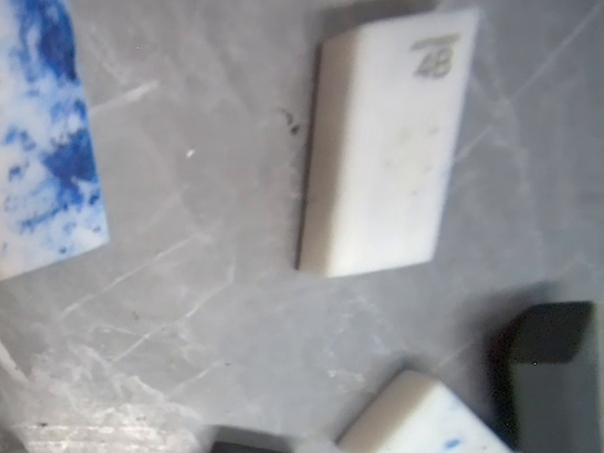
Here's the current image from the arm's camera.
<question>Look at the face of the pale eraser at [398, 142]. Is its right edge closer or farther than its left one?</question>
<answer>farther</answer>
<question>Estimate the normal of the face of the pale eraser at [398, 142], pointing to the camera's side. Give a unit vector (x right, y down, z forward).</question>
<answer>(0.65, 0.08, -0.76)</answer>
